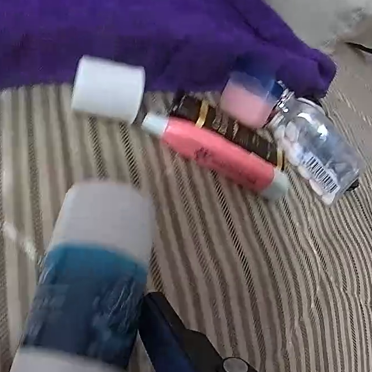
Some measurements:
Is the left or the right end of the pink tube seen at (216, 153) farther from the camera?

The right end.

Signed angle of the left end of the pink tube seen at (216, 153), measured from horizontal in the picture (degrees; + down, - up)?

-28

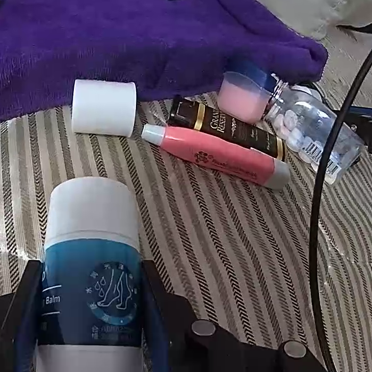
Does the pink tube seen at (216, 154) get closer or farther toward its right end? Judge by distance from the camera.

Farther.

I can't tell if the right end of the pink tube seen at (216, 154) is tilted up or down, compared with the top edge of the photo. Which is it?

Down.

